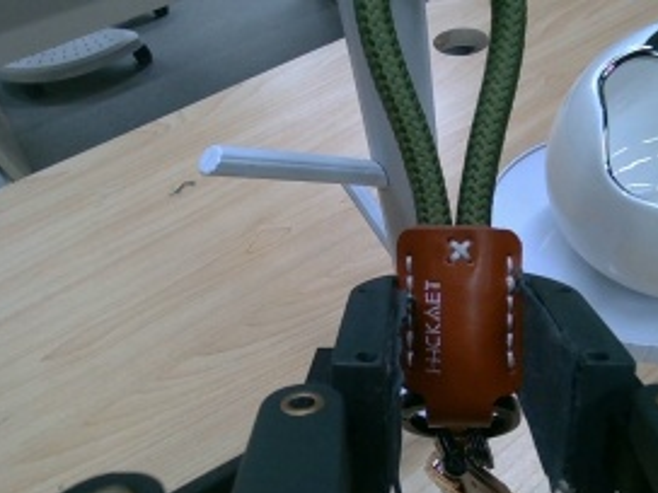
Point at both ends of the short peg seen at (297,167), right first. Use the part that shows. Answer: (388,174) and (199,160)
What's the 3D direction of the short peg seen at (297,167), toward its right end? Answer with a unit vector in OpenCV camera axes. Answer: [0.77, -0.05, 0.64]
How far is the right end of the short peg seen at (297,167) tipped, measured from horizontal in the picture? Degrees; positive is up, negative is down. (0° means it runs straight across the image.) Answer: -4
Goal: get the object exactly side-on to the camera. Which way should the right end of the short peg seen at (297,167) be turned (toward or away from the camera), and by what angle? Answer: Turn it 38° toward the camera
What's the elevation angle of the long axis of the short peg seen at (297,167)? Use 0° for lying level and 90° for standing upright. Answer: 34°
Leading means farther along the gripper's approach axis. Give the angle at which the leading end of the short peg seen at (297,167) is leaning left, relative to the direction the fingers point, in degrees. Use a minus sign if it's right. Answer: -42
